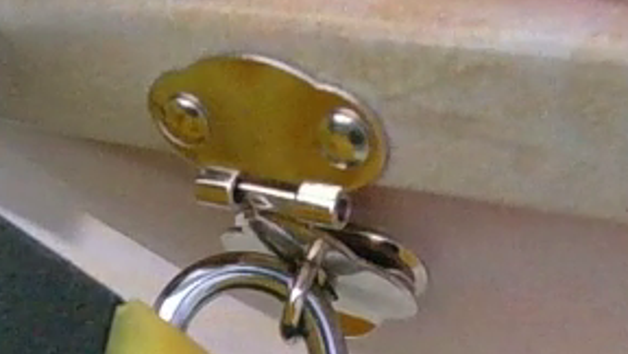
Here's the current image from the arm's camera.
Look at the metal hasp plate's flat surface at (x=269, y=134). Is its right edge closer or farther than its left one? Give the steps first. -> Normal (right, down, forward): [-0.41, 0.66, -0.63]
Result: closer
